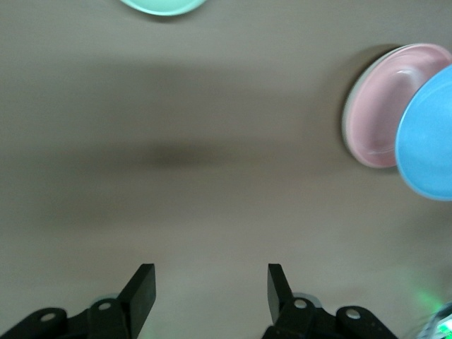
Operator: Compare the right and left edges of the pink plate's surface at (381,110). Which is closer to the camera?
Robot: left
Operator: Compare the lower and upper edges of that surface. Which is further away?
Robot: lower
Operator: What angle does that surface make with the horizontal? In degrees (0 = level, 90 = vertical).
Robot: 3°
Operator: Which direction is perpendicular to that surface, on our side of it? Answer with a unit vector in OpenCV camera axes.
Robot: x=0.25, y=0.43, z=-0.87
